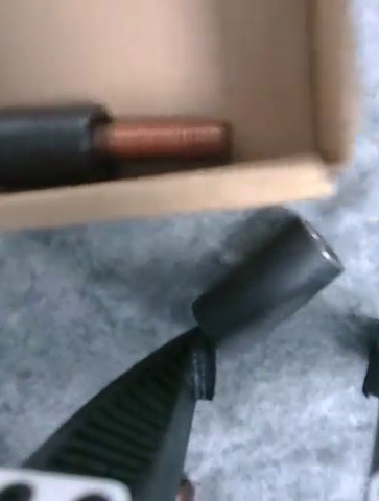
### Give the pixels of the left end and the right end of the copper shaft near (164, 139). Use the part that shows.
(94, 142) and (230, 137)

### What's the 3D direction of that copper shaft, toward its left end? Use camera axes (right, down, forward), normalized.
(-0.98, 0.02, 0.19)

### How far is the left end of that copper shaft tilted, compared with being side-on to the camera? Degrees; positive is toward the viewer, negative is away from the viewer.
-13

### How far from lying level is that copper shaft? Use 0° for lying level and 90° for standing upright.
5°.

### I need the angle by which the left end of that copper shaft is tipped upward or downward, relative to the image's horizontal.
Down by 2°.

